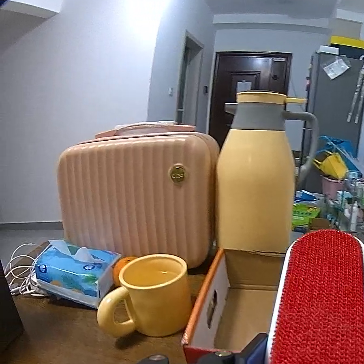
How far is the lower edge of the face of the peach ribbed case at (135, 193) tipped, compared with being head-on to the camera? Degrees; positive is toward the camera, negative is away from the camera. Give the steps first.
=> Normal (right, down, forward): (-0.26, 0.18, -0.95)
Result: -14
